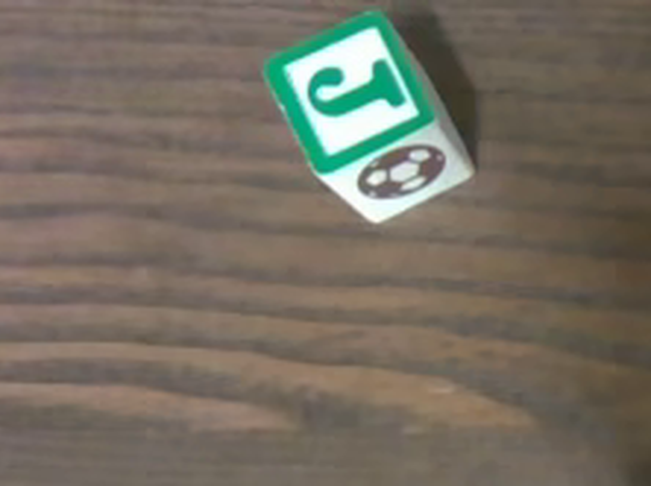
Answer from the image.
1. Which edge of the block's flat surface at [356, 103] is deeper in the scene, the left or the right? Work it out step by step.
Normal (right, down, forward): [-0.39, -0.28, -0.87]
Result: left
